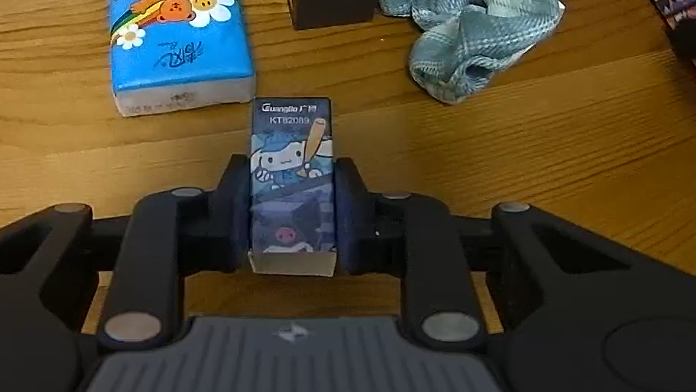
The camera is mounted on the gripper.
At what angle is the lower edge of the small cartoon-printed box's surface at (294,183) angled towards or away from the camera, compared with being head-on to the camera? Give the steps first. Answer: Normal (right, down, forward): [0.06, -0.44, -0.90]
Result: Towards by 27 deg
